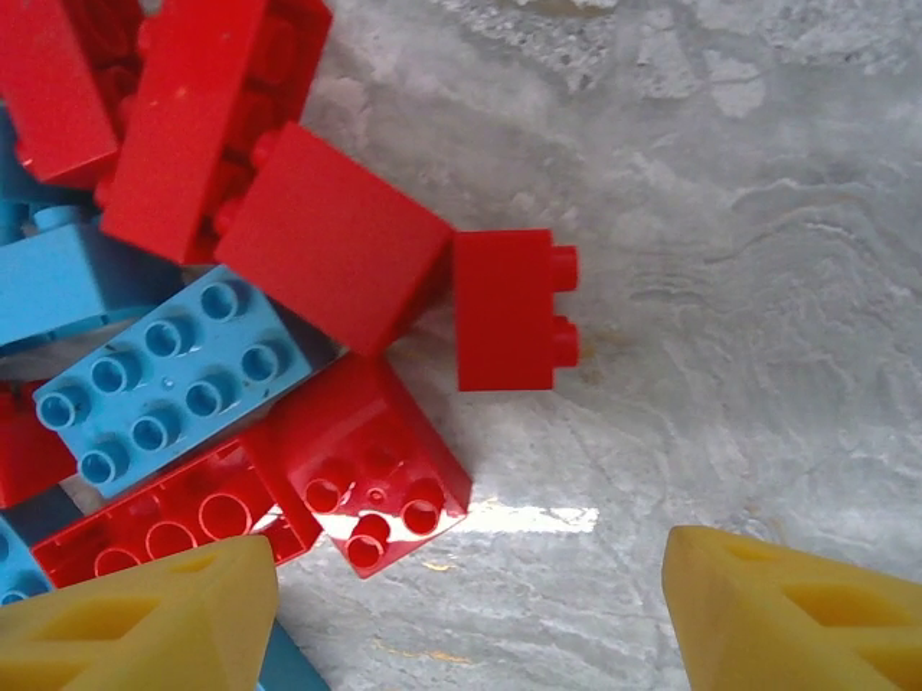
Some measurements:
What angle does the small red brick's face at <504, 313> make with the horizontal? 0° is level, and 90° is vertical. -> 1°
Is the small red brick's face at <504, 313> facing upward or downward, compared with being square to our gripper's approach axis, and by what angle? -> upward by 16°
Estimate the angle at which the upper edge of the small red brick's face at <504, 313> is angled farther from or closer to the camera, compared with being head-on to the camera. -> closer to the camera by 5°
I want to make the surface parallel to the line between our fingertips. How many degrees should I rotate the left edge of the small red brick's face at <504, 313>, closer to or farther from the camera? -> turn it closer to the camera by 3°
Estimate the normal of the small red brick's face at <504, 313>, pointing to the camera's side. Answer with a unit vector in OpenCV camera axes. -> x=-0.06, y=0.15, z=-0.99
